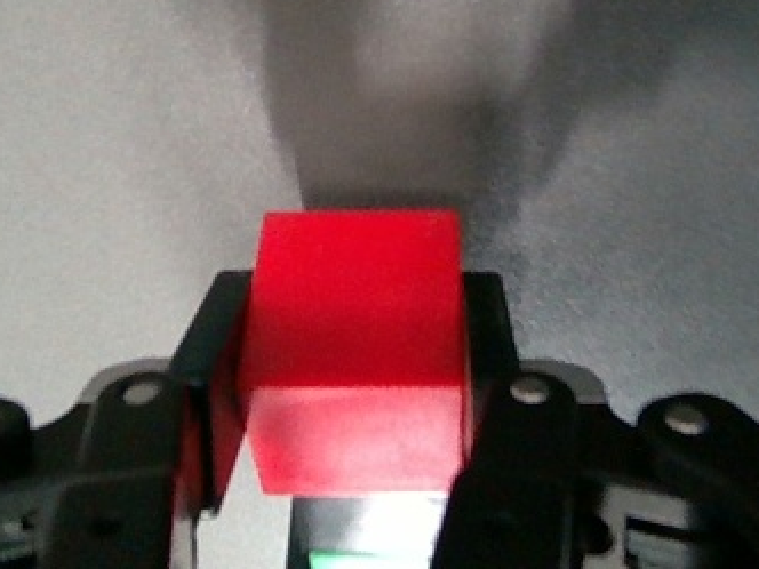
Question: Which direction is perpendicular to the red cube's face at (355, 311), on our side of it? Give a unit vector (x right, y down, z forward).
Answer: (-0.06, -0.50, -0.87)

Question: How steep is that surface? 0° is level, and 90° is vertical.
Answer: 82°

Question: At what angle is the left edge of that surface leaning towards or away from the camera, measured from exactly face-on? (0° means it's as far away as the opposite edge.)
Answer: 5° away

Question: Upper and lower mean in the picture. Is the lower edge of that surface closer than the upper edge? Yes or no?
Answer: yes

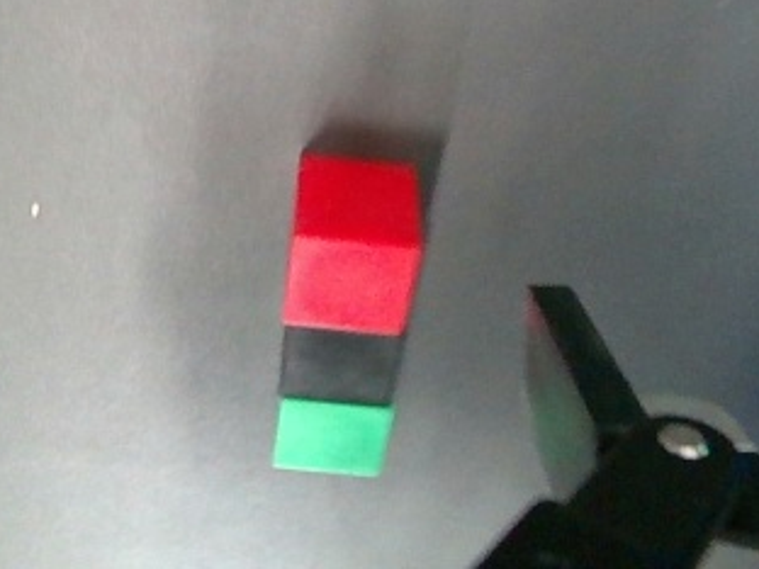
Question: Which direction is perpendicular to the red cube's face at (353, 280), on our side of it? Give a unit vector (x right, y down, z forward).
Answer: (0.00, 0.66, -0.75)

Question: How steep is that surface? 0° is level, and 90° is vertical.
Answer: 6°

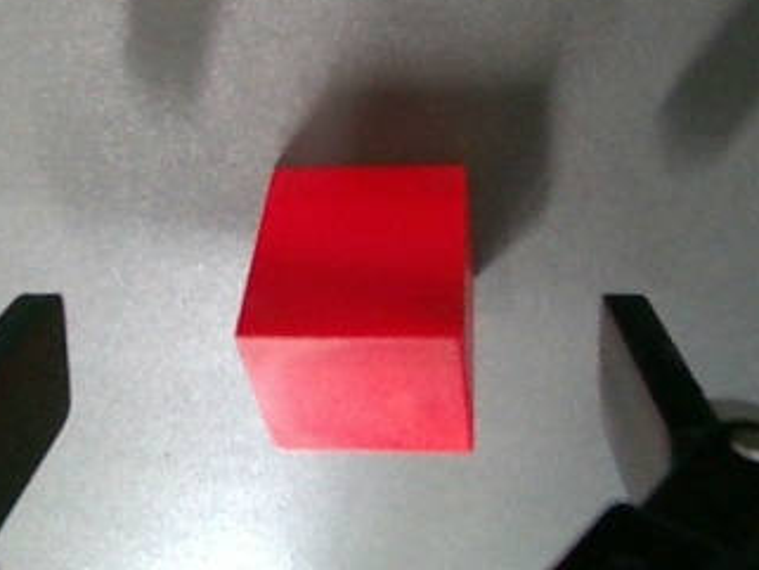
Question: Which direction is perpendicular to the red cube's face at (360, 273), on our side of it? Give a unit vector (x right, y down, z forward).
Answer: (-0.13, -0.58, -0.81)

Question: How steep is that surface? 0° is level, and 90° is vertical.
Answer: 89°

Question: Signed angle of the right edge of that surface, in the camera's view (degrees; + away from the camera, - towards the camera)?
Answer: -10

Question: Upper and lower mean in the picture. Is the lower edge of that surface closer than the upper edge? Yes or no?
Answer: yes

